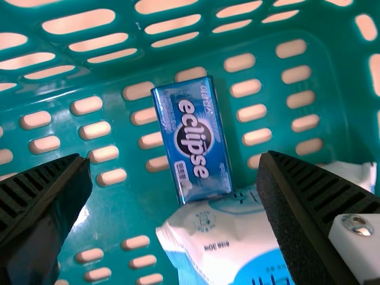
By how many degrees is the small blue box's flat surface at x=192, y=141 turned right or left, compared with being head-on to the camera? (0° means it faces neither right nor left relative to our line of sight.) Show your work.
Normal (right, down, forward): [0.03, 0.17, -0.98]
Result: Right by 2°
